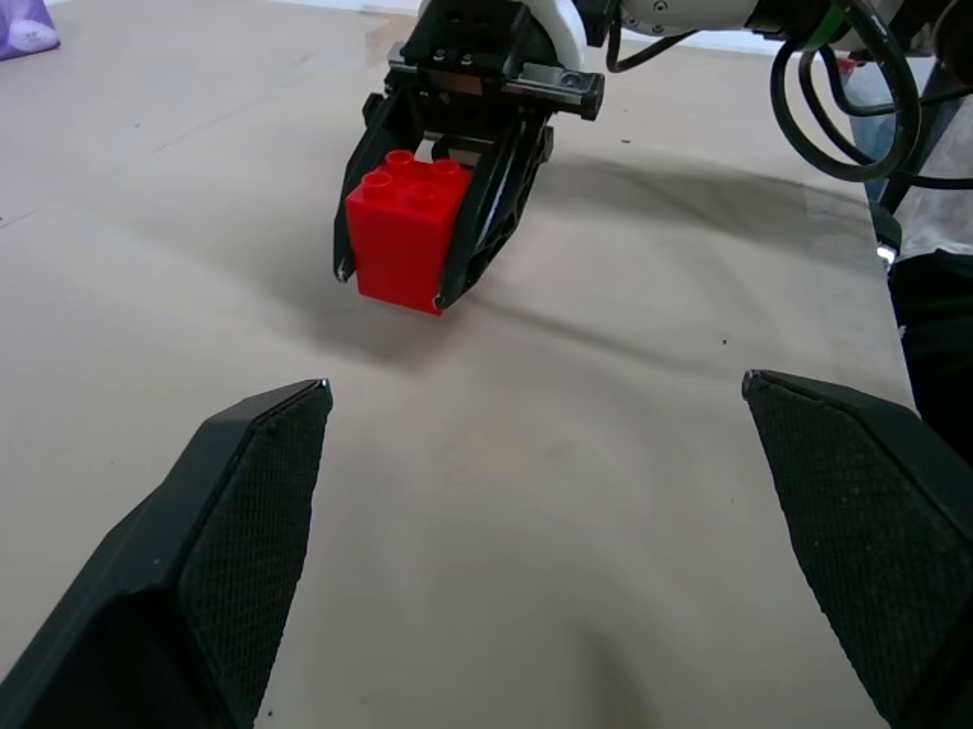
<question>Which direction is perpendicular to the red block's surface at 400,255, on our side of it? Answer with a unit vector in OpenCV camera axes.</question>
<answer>(-0.33, 0.73, -0.59)</answer>
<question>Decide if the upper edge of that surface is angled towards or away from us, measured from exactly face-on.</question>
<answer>Towards.</answer>
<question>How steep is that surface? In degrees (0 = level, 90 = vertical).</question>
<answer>80 deg.</answer>
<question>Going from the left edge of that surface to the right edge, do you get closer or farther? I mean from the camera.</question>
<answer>Closer.</answer>
